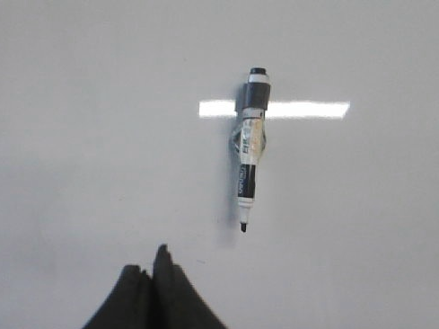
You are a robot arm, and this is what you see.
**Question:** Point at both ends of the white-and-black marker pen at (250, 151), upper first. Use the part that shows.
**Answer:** (259, 67) and (242, 231)

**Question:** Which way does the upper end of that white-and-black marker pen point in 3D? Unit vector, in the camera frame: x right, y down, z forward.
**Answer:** (0.09, -1.00, -0.03)

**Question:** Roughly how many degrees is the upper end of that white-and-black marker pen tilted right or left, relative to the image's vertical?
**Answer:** 6 degrees right.

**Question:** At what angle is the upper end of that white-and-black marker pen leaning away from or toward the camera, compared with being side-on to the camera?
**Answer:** 0 degrees.

